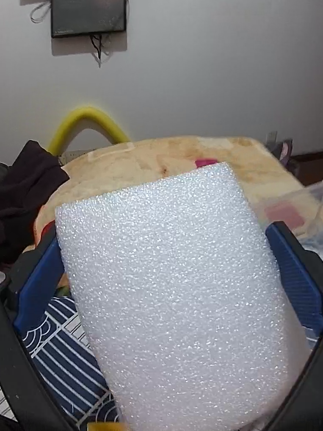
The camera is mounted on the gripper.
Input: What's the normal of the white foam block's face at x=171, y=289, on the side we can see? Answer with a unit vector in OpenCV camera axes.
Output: x=0.01, y=-0.30, z=-0.95
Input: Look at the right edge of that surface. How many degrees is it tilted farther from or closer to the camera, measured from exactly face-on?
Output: Farther from the camera by 3°.
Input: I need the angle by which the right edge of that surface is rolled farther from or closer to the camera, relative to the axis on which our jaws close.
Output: Farther from the camera by 2°.
